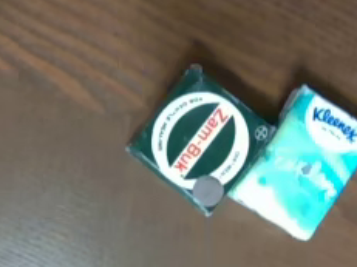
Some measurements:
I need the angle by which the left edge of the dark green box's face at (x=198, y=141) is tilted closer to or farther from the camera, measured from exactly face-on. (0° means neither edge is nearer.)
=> Closer by 8°
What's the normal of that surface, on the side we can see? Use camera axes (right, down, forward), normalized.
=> (0.10, -0.07, -0.99)
